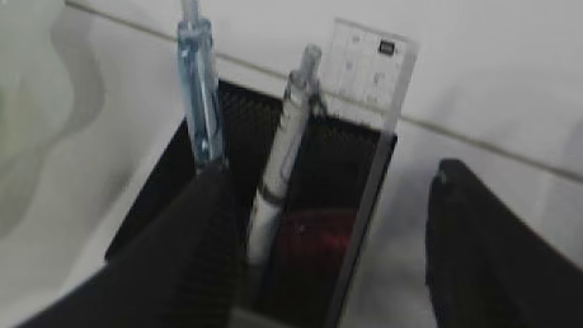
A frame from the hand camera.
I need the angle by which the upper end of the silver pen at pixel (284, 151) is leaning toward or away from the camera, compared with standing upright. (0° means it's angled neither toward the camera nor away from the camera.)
30° away from the camera
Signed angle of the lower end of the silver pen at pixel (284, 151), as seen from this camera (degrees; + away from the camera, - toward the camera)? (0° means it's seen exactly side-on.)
32
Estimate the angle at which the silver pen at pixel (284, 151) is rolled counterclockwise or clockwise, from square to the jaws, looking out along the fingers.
15° clockwise
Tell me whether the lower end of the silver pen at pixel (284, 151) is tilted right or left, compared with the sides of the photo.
Left
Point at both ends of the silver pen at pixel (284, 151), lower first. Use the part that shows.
(252, 265) and (314, 45)
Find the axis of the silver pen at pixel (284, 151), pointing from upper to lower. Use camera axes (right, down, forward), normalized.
[-0.24, 0.81, 0.53]
